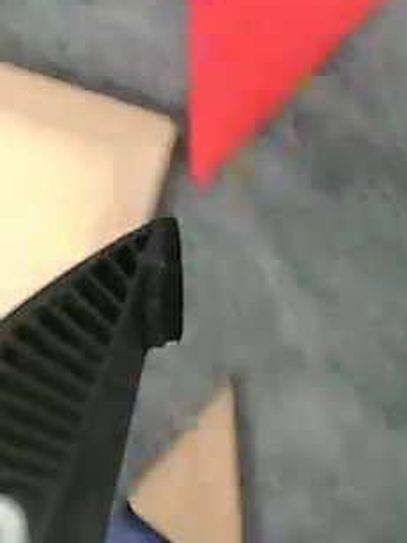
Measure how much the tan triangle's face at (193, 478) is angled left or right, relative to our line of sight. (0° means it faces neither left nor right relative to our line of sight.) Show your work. Normal (right, down, forward): (0.07, 0.15, -0.99)
Result: 4 degrees right
